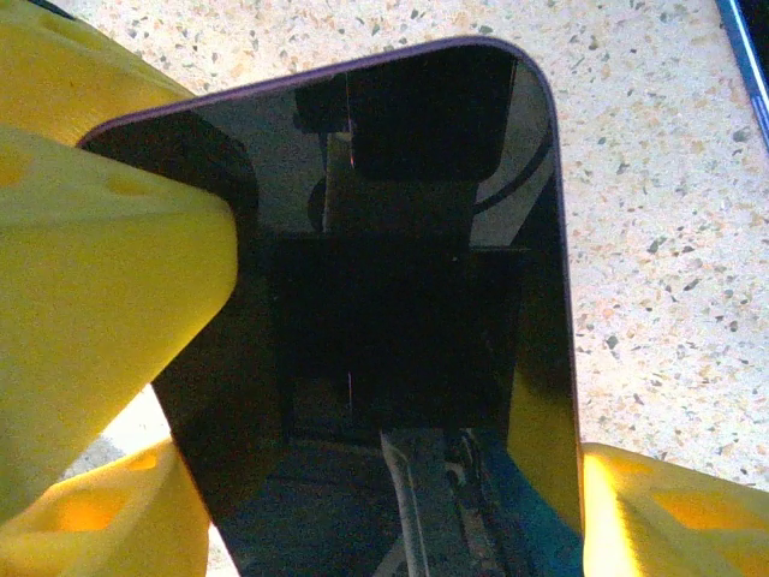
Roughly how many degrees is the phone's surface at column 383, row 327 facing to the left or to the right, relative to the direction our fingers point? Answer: 0 degrees
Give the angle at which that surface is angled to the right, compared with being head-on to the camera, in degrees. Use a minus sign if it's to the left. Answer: 0
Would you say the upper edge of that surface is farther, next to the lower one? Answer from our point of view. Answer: No
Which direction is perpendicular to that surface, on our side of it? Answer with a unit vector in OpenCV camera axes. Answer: [-0.01, 0.34, -0.94]
